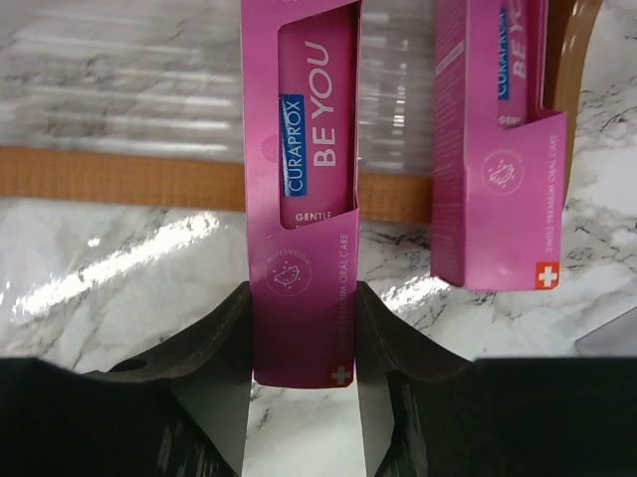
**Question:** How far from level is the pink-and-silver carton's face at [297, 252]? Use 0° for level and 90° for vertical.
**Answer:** 3 deg

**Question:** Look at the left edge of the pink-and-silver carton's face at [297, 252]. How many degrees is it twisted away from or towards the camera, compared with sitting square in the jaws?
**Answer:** 5 deg towards the camera

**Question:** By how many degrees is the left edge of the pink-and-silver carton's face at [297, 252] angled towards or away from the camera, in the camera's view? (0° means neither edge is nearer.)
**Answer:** 2 deg towards the camera

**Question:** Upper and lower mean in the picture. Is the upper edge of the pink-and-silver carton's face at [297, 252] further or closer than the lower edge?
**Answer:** closer

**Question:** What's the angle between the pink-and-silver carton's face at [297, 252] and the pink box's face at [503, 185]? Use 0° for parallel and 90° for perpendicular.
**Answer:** 5 deg

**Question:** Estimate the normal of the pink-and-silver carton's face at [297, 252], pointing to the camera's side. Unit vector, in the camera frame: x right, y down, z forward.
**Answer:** (0.09, 0.17, -0.98)

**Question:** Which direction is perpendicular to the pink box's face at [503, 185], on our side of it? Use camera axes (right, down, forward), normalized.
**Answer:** (0.08, 0.07, -0.99)

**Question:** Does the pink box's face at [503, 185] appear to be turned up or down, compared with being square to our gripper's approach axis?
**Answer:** up

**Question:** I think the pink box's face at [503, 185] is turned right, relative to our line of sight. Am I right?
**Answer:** yes

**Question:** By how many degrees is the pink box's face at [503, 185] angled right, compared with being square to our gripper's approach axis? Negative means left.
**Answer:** 7

